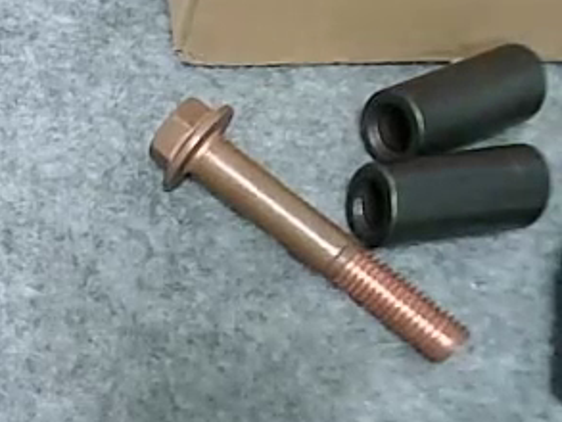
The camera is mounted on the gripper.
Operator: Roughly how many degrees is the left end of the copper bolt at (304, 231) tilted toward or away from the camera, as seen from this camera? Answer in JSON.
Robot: {"direction": "away", "degrees": 4}
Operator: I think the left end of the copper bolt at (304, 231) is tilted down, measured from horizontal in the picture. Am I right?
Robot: No
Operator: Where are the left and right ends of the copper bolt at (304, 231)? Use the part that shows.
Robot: (164, 121) and (456, 348)
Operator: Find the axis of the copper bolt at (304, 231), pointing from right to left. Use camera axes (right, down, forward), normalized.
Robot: [-0.77, -0.63, 0.10]
